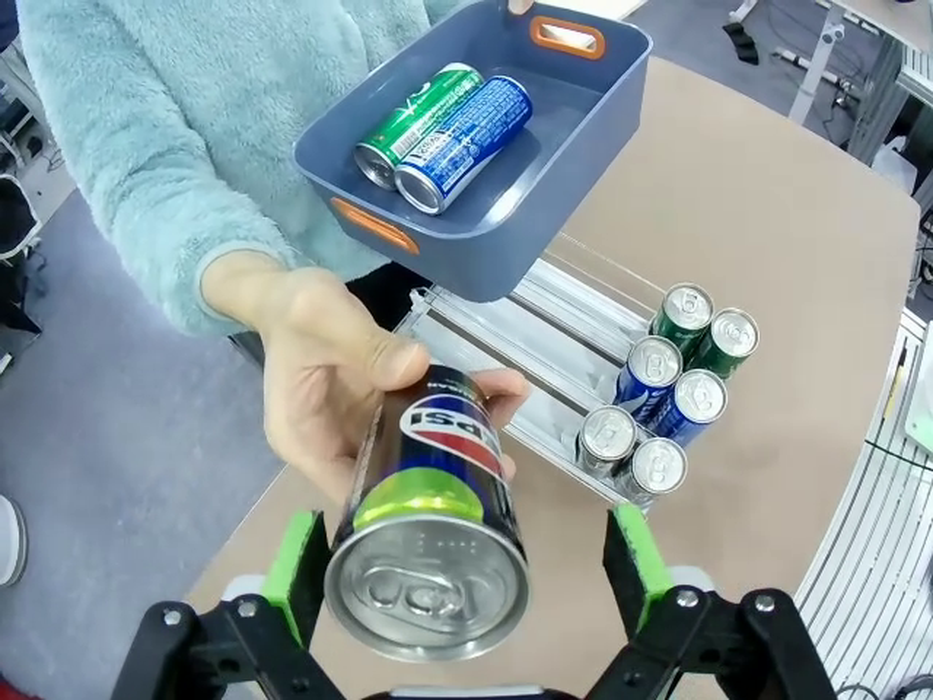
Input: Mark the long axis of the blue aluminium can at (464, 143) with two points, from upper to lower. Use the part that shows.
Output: (522, 86) and (408, 201)
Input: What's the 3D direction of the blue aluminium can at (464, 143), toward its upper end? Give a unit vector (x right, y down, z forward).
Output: [0.59, -0.77, 0.25]
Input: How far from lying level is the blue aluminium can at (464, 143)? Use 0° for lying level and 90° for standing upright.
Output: 0°.
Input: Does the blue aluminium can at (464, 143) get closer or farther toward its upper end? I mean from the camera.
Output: Farther.
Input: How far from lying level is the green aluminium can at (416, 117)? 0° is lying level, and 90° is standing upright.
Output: 0°.
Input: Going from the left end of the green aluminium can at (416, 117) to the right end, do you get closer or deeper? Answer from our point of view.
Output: Deeper.
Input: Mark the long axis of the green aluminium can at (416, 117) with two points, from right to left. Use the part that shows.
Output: (473, 68) and (360, 169)
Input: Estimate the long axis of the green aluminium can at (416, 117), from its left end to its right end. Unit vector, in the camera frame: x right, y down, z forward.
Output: [0.61, -0.76, 0.24]
